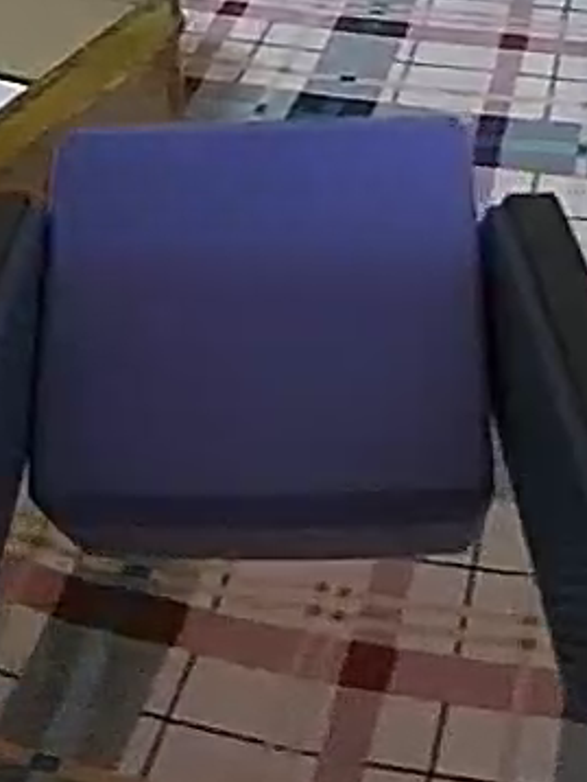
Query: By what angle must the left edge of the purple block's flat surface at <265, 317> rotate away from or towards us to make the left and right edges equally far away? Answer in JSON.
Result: {"turn": "towards", "degrees": 3}
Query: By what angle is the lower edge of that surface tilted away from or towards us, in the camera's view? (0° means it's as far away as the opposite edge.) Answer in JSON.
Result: {"direction": "towards", "degrees": 22}
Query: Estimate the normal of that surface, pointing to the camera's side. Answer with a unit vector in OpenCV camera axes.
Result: [-0.04, -0.31, -0.95]
